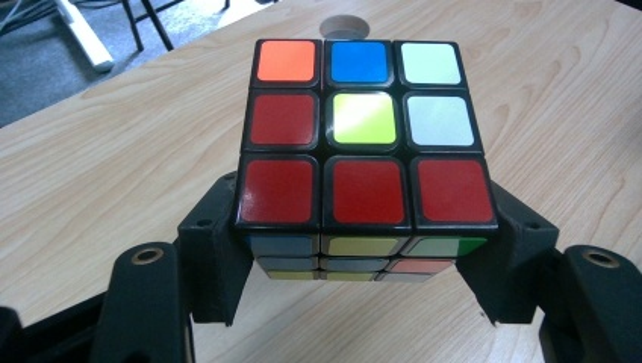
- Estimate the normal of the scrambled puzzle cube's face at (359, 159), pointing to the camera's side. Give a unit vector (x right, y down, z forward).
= (0.01, -0.39, -0.92)
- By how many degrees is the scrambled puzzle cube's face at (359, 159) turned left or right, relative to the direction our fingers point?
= Right by 1°.
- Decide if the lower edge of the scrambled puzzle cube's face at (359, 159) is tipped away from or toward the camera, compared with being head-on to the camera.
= Toward.
